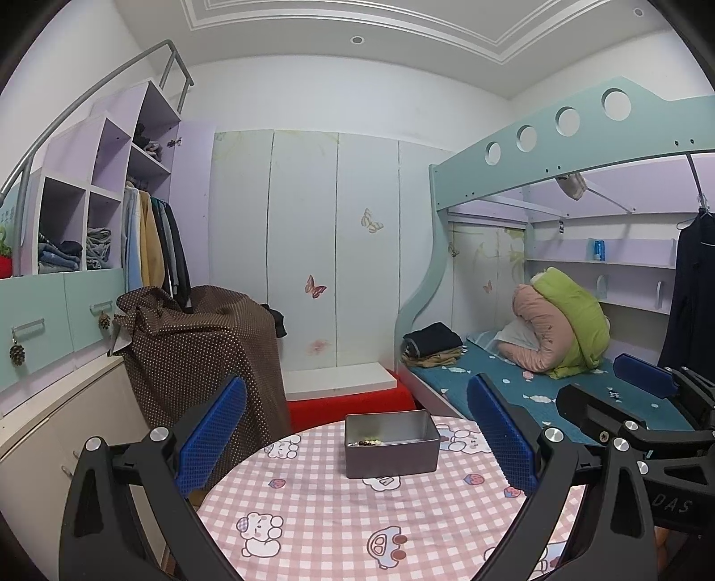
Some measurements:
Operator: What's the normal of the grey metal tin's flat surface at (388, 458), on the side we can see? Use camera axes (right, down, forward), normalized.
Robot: x=0.02, y=0.09, z=-1.00
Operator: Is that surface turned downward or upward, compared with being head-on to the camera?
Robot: down
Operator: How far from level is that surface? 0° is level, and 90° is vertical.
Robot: 90 degrees
